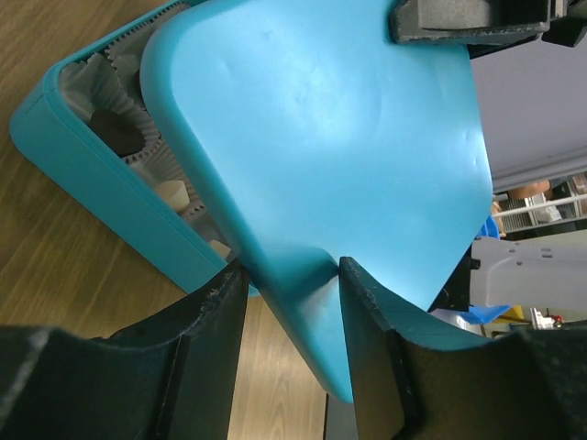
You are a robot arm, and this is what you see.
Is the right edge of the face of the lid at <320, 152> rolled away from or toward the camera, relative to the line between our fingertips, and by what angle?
38 deg away

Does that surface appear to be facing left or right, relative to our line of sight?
Right

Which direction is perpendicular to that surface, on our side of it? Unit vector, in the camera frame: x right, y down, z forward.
[0.61, 0.03, -0.79]

